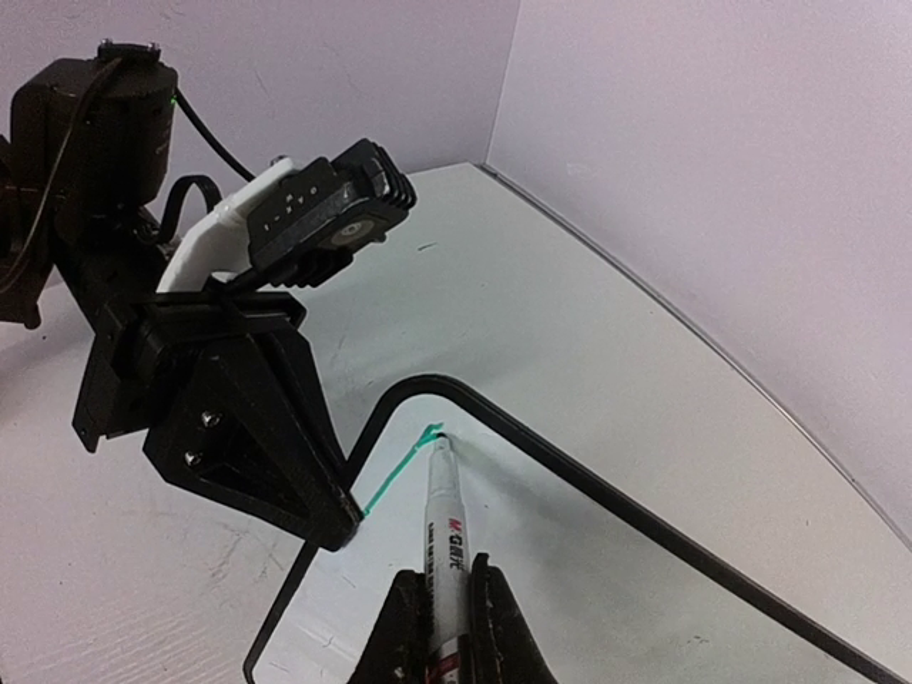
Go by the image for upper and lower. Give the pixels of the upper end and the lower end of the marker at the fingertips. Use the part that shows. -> <442, 435> and <451, 683>
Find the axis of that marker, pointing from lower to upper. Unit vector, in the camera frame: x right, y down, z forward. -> x=-0.04, y=-0.30, z=0.95
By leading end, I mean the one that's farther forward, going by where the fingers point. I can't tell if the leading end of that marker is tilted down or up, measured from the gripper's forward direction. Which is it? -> Down
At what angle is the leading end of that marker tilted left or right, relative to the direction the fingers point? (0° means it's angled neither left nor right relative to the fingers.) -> 1° left
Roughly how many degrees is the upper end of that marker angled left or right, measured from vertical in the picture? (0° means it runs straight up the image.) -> 2° left
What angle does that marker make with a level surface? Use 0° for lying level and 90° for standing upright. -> 29°
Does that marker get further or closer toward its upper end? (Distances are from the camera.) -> Further
